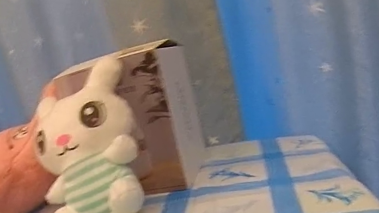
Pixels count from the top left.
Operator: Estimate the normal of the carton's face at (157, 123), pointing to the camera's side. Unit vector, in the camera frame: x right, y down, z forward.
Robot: x=0.05, y=0.10, z=-0.99
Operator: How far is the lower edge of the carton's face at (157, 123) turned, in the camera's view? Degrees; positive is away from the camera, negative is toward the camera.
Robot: 8
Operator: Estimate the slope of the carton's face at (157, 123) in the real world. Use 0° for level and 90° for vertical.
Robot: 87°
